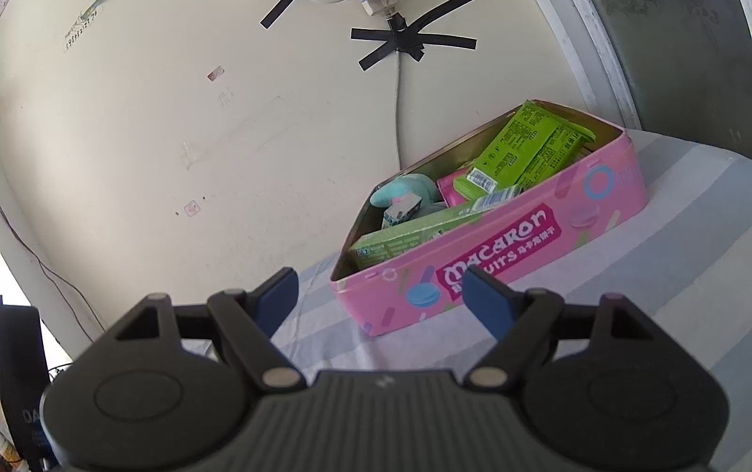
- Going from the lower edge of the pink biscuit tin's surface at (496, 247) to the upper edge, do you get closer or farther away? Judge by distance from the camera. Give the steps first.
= Normal (right, down, forward): [-0.15, 0.45, -0.88]
Result: Closer
